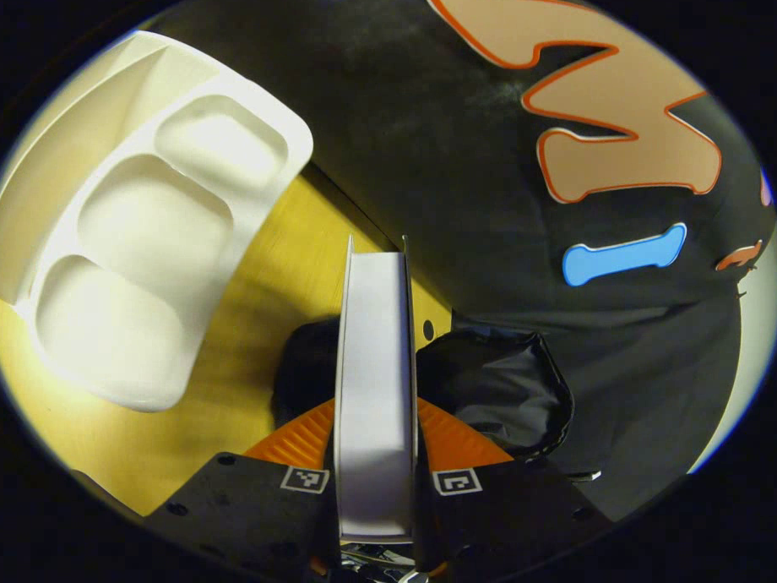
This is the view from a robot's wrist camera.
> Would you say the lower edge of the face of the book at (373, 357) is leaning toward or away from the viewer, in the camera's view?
Toward.
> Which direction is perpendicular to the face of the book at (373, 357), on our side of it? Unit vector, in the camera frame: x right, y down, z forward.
[0.02, -0.51, -0.86]
